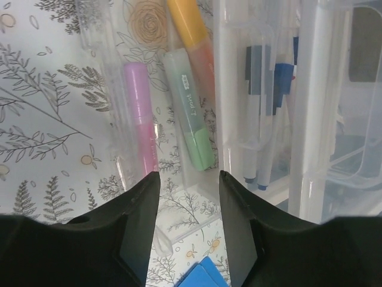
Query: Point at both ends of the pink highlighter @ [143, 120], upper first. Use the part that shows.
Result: [134, 62] and [151, 174]
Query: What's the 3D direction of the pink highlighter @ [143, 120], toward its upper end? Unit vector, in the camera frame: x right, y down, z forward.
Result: x=-0.08, y=-0.93, z=-0.35
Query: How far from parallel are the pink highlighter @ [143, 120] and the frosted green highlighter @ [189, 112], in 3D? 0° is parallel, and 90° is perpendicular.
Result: 11°.
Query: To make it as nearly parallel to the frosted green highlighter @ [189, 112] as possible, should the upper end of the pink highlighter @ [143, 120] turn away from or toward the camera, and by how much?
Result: Turn it away from the camera by 4°.
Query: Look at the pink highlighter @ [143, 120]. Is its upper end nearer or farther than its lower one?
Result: Nearer.
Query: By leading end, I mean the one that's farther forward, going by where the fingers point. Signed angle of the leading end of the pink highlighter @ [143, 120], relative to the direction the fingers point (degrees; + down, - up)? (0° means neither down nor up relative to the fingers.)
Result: -62
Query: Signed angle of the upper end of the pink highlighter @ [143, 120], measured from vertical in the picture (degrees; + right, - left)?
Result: -9
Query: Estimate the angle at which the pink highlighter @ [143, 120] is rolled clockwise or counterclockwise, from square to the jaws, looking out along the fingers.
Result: Counterclockwise by 5°.
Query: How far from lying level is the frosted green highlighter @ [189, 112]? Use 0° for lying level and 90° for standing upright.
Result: 5°.
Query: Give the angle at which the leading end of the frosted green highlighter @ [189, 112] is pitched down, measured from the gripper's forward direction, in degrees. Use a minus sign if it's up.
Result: -60
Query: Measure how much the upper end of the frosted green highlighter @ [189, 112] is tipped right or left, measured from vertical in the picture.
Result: Left by 15°.
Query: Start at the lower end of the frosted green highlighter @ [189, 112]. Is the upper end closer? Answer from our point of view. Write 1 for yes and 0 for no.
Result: 1
